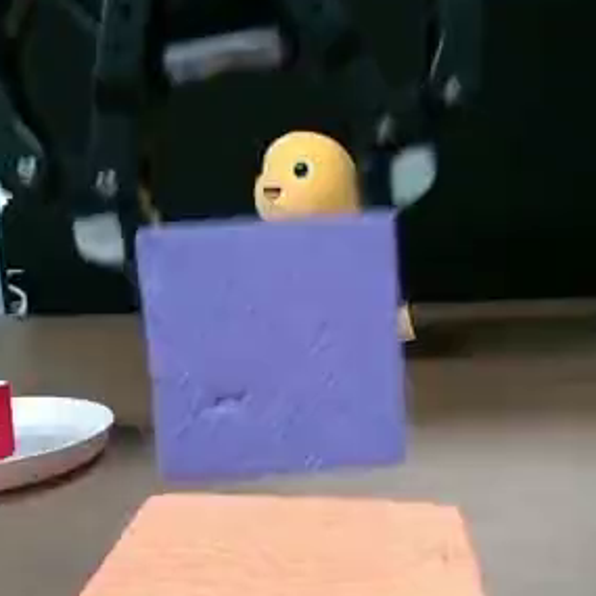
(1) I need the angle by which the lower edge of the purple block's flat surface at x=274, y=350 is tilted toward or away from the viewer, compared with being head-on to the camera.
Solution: Toward by 1 deg
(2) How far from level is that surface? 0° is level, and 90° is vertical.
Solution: 80 deg
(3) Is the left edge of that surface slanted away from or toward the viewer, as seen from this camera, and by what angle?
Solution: Away by 6 deg
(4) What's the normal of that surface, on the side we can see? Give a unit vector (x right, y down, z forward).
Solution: [-0.07, -0.08, -0.99]
